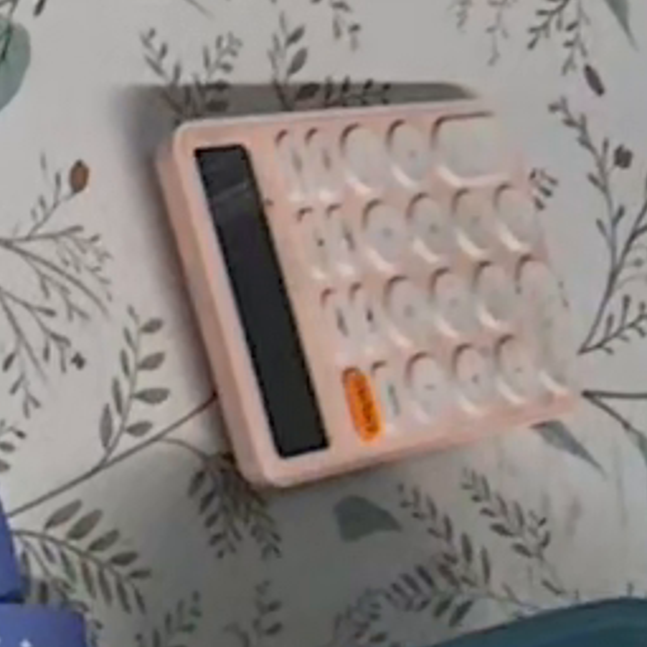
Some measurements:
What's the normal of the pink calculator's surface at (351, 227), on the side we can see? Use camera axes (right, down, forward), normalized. x=0.74, y=-0.27, z=-0.62
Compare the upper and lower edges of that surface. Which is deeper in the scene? Upper.
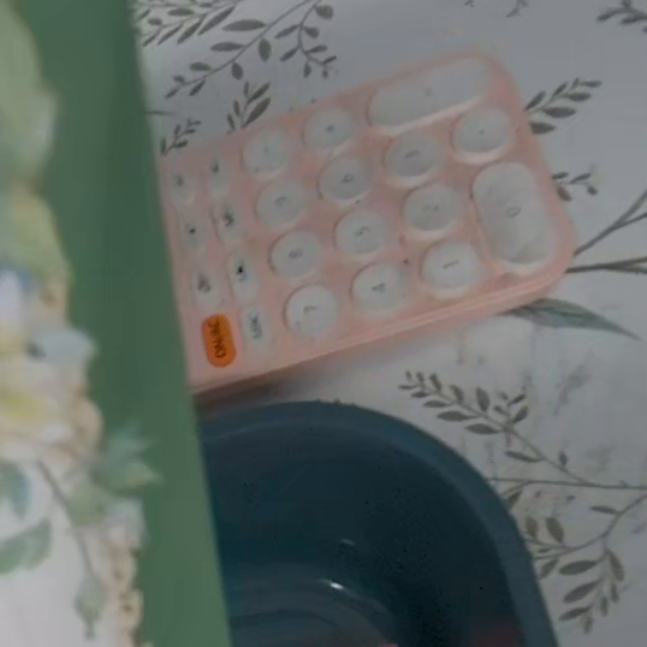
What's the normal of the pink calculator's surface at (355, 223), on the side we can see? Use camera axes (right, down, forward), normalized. x=0.02, y=-0.59, z=-0.81
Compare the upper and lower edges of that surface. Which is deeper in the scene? Upper.
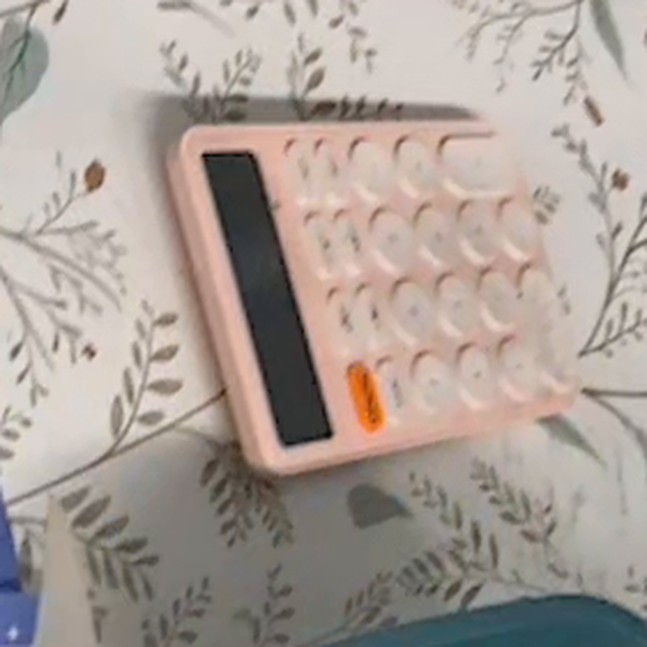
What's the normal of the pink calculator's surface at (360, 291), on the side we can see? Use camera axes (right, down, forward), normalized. x=0.67, y=-0.30, z=-0.68
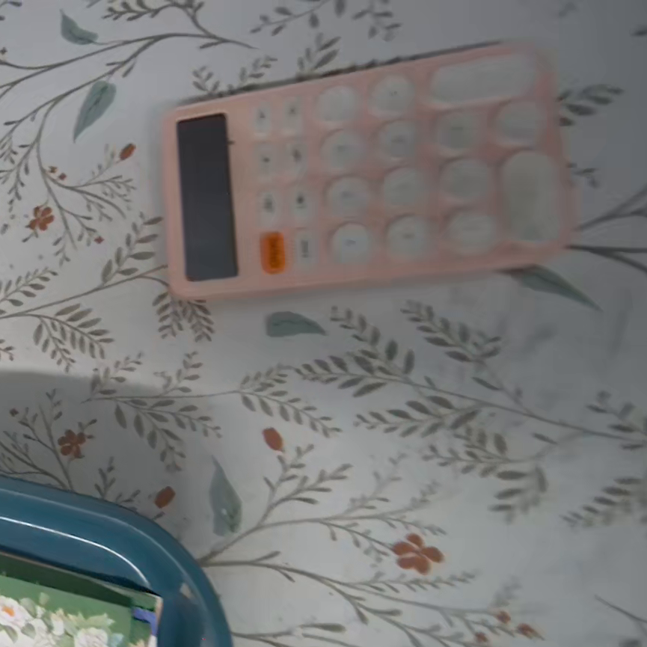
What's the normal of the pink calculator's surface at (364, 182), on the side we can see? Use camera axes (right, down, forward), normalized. x=0.33, y=-0.30, z=-0.90
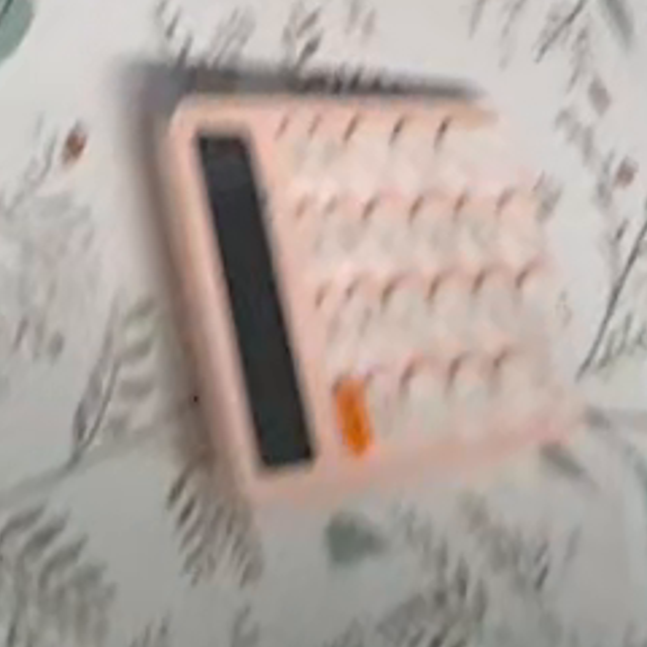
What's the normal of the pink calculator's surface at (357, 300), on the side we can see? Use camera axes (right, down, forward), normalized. x=0.74, y=-0.20, z=-0.64
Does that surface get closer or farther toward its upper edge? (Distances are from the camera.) Farther.
